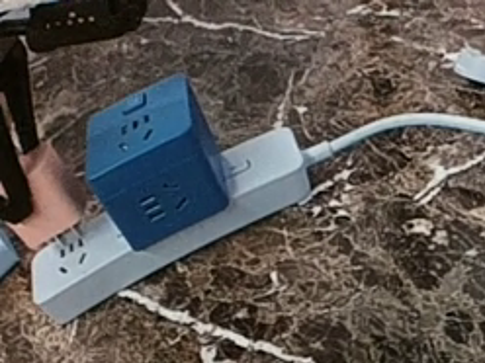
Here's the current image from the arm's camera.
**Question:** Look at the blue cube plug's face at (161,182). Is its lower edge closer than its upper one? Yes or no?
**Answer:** no

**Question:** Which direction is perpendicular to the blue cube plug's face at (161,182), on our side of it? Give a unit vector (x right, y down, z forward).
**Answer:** [0.17, 0.63, -0.76]

